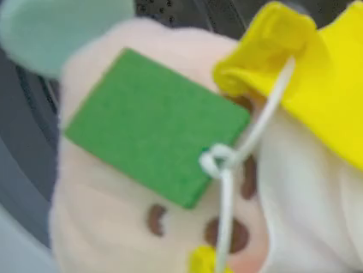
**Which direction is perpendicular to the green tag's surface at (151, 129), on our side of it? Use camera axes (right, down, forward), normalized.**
(-0.36, -0.32, -0.88)

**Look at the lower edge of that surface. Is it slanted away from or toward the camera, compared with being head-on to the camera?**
Toward the camera

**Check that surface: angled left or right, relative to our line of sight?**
Left

